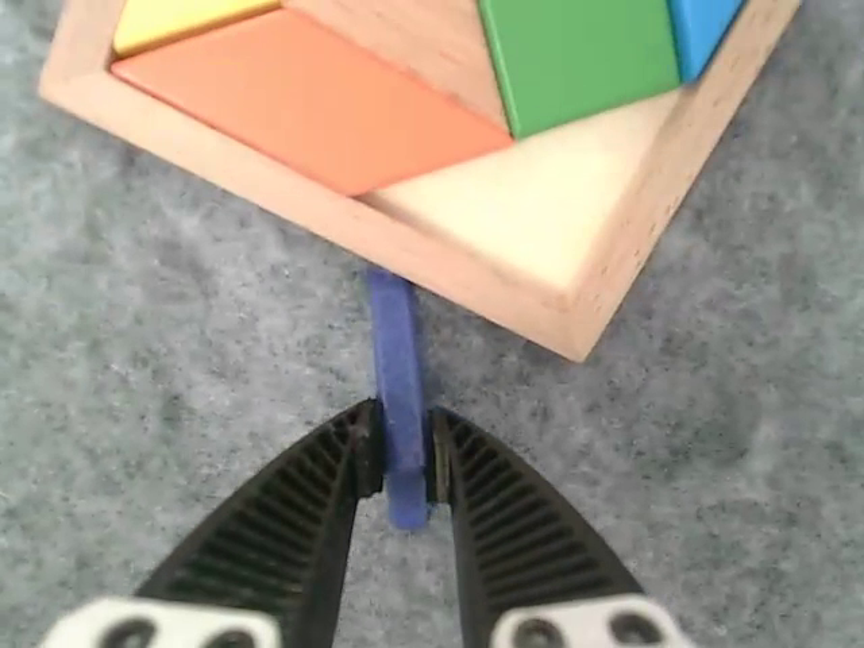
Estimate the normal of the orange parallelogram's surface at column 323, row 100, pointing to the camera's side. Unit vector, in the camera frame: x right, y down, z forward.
x=0.11, y=0.25, z=-0.96
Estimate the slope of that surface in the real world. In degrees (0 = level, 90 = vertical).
1°
